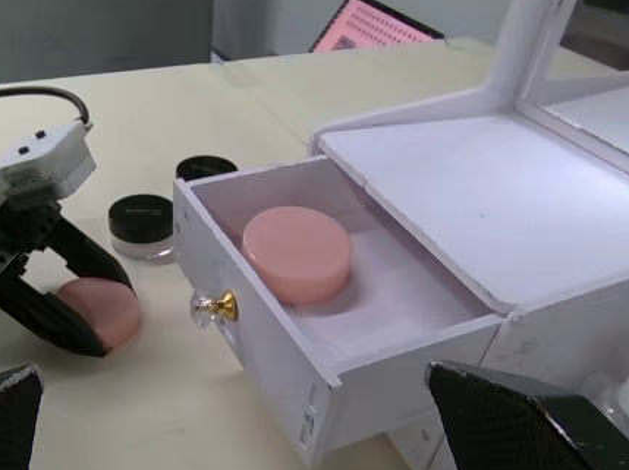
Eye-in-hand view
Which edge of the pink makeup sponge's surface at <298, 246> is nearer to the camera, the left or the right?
The left edge
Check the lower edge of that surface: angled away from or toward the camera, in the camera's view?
Toward
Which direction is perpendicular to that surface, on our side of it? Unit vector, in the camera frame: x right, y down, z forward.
(0.19, -0.74, -0.65)
